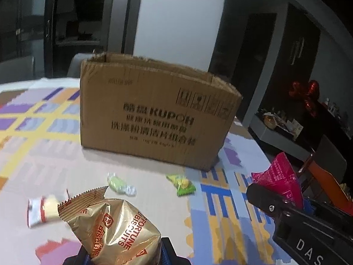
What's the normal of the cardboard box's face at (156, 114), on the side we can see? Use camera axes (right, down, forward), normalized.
x=0.06, y=0.50, z=-0.87
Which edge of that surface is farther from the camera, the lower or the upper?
the lower edge
